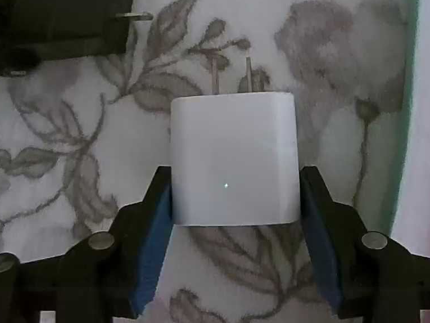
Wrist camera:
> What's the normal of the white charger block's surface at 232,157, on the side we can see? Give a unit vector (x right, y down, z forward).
[-0.07, 0.02, -1.00]
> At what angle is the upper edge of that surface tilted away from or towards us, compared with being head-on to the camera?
0°
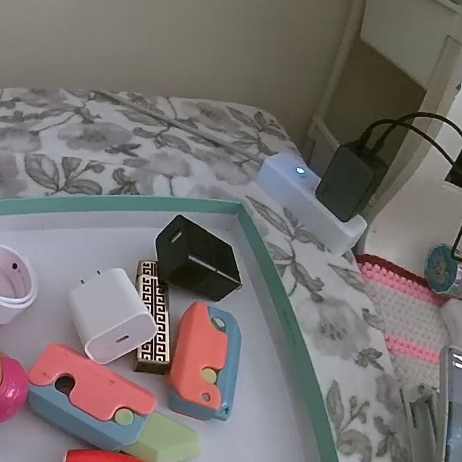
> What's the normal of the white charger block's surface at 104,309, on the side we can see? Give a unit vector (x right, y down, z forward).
[-0.07, -0.70, -0.71]
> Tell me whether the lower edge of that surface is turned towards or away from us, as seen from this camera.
towards
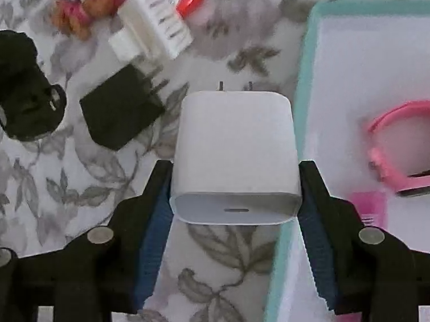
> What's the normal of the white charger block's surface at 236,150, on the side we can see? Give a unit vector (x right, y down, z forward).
[-0.06, -0.36, -0.93]
